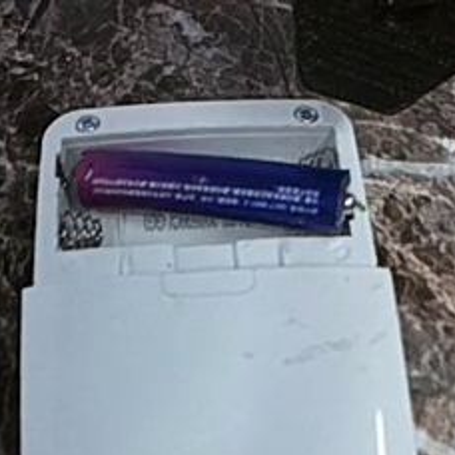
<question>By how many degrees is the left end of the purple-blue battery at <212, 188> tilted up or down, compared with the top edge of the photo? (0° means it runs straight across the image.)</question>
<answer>6 degrees up</answer>
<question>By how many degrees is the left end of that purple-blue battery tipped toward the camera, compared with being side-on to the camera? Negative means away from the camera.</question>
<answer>-8</answer>
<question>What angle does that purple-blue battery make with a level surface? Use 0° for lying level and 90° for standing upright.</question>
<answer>4 degrees</answer>
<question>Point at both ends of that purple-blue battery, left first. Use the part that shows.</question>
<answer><76, 176> and <347, 206></answer>
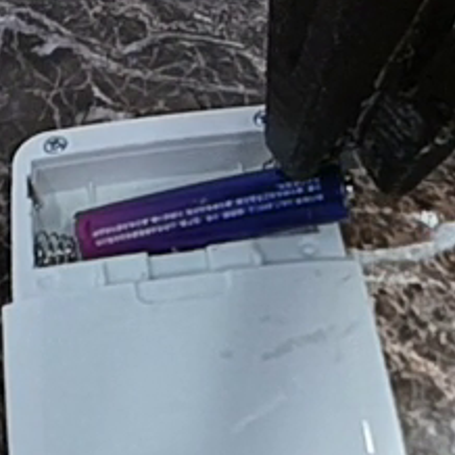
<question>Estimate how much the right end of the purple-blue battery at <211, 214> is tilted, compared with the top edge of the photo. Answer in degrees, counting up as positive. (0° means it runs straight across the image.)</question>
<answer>10</answer>
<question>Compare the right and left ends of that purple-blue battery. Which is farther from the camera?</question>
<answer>left</answer>
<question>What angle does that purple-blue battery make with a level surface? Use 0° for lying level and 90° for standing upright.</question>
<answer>12 degrees</answer>
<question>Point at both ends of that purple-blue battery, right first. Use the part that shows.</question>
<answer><347, 193> and <76, 240></answer>
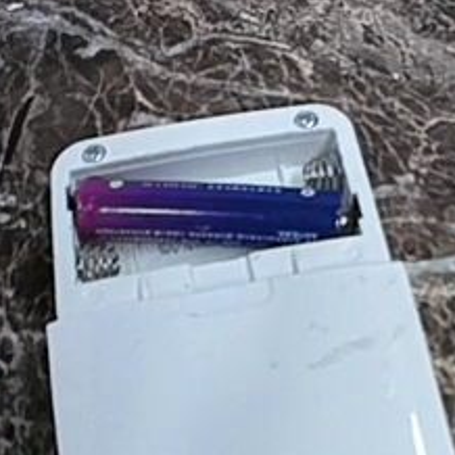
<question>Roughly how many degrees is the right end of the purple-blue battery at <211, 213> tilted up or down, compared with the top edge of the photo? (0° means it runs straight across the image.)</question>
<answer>3 degrees down</answer>
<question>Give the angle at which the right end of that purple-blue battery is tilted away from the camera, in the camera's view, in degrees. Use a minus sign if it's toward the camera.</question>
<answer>-8</answer>
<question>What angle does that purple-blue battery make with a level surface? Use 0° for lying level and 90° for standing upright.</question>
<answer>0 degrees</answer>
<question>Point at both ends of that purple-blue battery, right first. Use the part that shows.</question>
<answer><347, 222> and <75, 208></answer>
